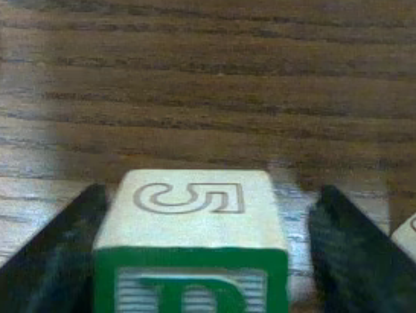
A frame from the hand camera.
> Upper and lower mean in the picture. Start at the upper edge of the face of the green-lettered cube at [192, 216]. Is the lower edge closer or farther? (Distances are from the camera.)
Closer
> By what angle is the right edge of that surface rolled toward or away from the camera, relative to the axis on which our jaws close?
Toward the camera by 1 deg
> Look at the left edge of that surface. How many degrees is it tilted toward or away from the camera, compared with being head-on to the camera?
Away from the camera by 2 deg
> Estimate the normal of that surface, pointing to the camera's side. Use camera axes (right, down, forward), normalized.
x=0.00, y=-0.92, z=-0.39
